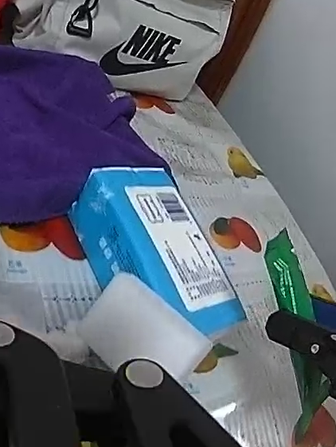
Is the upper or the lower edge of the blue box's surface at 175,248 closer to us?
Lower

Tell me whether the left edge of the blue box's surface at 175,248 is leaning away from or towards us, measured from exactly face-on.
Towards

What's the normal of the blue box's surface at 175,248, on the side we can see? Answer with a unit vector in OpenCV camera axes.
x=0.56, y=-0.62, z=-0.55

